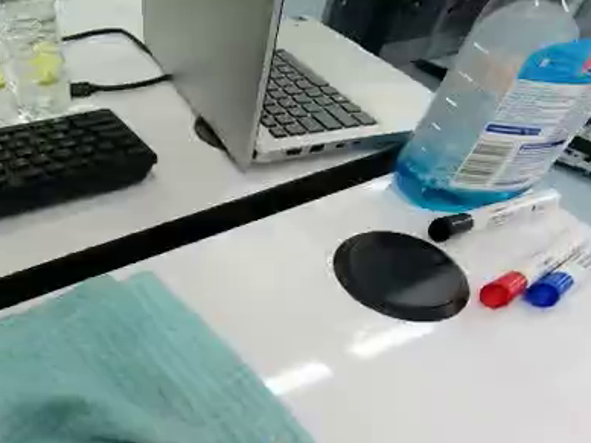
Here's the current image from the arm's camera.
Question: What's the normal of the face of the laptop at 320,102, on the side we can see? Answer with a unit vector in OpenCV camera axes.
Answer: [0.29, -0.79, -0.54]

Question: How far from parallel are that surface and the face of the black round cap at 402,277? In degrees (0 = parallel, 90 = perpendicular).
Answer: 2°.

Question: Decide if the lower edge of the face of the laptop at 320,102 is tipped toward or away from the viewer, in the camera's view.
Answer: Toward the viewer.

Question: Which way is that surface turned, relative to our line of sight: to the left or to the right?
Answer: To the right.

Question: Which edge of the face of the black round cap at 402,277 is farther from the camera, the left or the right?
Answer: The right edge.

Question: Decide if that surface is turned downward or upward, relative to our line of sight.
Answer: Upward.

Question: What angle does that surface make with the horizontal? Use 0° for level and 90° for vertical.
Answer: 1°.

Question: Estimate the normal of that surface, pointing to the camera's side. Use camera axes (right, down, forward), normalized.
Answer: [0.27, -0.78, -0.57]

